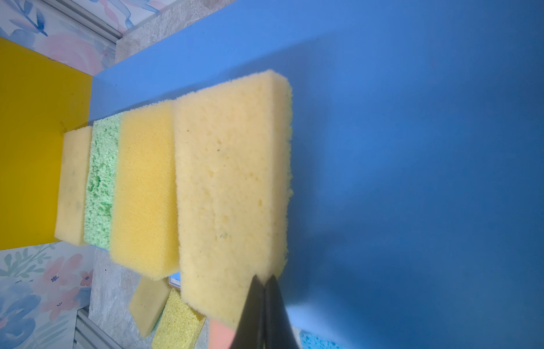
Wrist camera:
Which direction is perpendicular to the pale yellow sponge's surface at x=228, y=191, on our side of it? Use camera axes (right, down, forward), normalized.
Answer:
x=-0.44, y=-0.02, z=-0.90
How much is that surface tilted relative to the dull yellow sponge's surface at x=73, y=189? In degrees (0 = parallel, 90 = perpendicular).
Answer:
3 degrees
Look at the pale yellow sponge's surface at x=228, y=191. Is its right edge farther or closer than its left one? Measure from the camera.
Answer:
Closer
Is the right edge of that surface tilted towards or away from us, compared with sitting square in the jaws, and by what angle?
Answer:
Towards by 29 degrees
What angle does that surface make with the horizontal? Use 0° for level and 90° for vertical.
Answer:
4 degrees
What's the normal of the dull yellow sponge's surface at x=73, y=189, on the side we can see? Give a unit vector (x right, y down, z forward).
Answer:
x=-0.44, y=-0.08, z=-0.90
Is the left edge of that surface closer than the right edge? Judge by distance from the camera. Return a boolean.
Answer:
False
